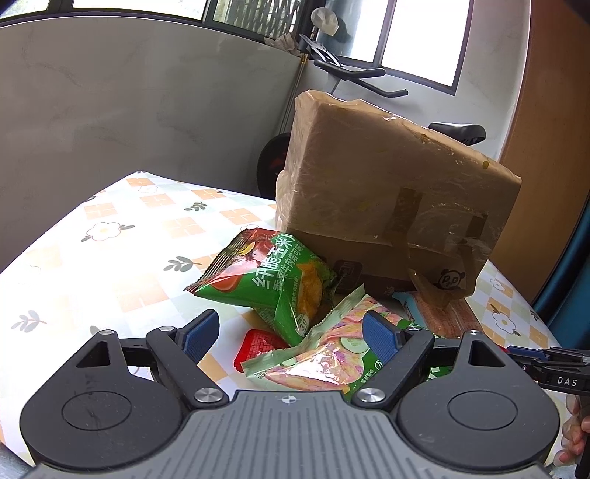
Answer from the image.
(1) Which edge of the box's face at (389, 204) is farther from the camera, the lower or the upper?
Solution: the lower edge
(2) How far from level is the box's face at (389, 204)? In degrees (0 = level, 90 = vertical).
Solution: 90 degrees
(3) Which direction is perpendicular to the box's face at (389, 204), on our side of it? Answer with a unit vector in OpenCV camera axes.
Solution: [0.02, 0.49, -0.87]
